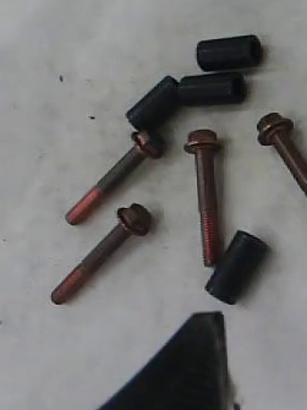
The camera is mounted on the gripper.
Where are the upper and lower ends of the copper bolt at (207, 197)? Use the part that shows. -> (201, 129) and (213, 266)
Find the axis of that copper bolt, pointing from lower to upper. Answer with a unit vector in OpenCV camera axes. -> [-0.07, -0.97, 0.24]
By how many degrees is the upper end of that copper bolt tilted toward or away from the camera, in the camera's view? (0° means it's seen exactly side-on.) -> 14 degrees away from the camera
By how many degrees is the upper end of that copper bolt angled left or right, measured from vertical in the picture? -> 5 degrees left
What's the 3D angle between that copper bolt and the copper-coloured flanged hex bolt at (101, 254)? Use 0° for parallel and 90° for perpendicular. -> 60 degrees
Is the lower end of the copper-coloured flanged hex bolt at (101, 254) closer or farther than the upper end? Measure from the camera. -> farther
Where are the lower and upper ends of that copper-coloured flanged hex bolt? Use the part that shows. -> (54, 302) and (145, 208)
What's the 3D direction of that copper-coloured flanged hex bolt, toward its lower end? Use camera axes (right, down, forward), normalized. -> [-0.61, 0.66, 0.43]
